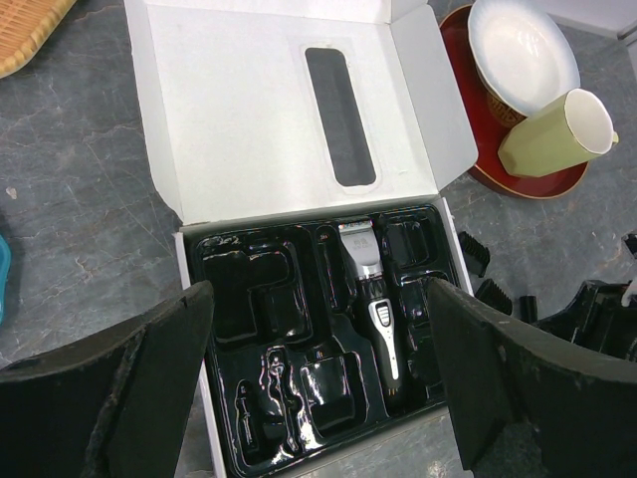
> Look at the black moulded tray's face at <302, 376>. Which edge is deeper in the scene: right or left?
right
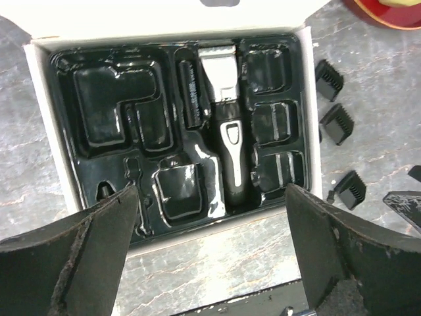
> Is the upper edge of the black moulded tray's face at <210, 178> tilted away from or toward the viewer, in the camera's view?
toward
